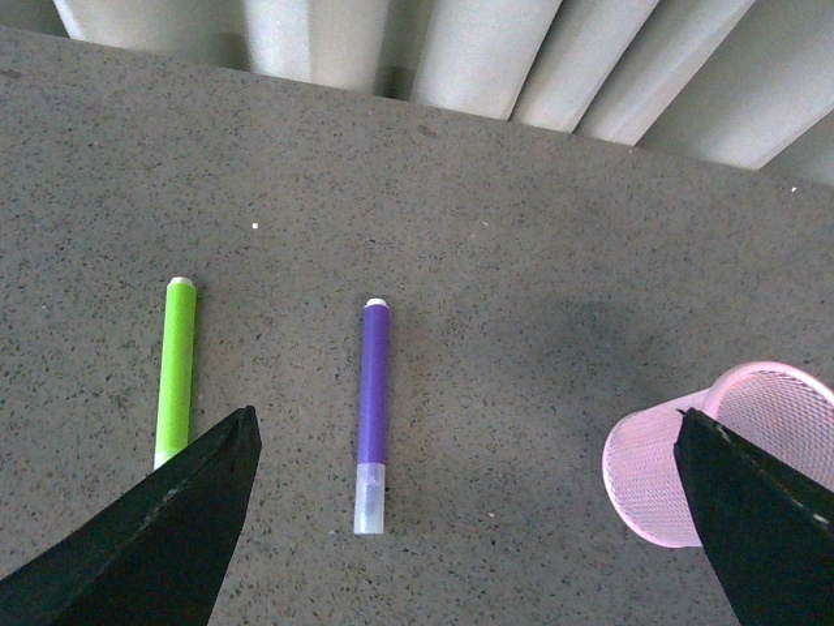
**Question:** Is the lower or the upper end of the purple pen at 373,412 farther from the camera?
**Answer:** the upper end

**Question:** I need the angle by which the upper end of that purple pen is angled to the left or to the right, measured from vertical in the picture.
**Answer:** 1° to the right

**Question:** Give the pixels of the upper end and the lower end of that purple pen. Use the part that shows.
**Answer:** 376,299 and 370,534

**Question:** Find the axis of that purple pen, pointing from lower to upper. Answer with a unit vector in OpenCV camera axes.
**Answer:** [-0.01, -0.90, 0.45]

